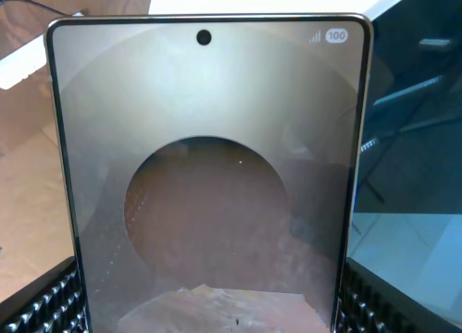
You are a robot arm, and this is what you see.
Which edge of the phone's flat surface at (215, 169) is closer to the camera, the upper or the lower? Upper
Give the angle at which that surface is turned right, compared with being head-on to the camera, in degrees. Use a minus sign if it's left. -3
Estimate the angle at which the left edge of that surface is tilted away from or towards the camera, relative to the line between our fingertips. Away by 3 deg
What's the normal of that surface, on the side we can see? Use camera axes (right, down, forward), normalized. (0.00, 0.29, -0.96)
